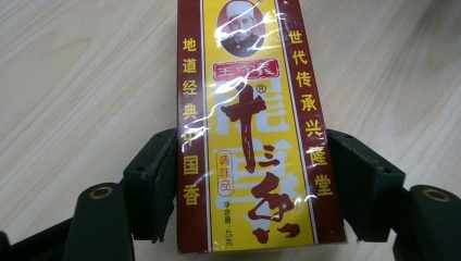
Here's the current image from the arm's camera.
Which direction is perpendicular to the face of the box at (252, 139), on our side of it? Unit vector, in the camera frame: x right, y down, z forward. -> x=-0.01, y=-0.32, z=-0.95
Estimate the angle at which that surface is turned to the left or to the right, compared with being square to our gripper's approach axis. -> 1° to the left
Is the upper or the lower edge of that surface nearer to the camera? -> the lower edge
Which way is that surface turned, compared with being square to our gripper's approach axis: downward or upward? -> upward
